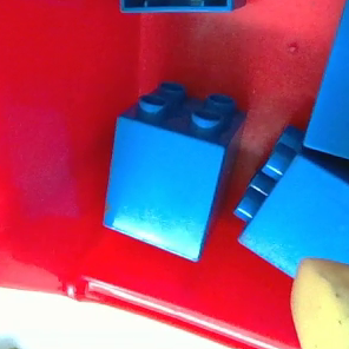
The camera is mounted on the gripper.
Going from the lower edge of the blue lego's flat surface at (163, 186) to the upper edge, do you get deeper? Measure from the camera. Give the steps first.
Normal (right, down, forward): x=-0.32, y=0.39, z=-0.87
Result: nope

